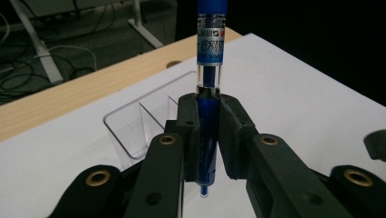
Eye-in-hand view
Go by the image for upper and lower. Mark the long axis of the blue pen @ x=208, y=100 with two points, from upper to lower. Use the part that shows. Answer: x=211, y=0 and x=205, y=196
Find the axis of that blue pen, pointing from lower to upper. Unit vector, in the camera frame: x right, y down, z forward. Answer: [0.01, -0.98, -0.19]
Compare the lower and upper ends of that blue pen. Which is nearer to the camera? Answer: the upper end
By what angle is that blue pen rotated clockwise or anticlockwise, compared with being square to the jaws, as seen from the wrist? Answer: 1 degree clockwise
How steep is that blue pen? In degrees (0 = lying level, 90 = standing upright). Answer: 51 degrees
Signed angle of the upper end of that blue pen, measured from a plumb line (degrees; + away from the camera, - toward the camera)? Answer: 38
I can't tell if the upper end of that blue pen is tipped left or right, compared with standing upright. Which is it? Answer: left
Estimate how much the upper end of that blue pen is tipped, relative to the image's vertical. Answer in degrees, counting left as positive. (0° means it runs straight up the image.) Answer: -2
